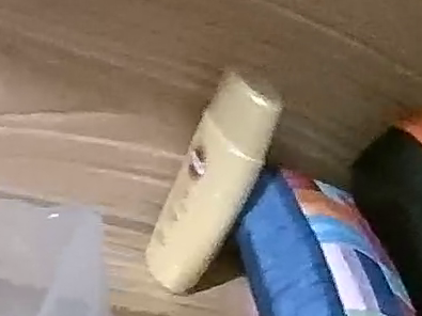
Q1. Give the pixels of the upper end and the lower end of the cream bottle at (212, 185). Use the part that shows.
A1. (254, 78) and (163, 290)

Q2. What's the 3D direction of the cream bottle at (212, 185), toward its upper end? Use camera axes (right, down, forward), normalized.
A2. [0.38, -0.84, -0.39]

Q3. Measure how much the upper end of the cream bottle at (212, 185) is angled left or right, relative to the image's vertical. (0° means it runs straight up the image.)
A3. 23° right

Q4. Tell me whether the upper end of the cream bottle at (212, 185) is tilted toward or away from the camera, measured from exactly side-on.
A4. Toward

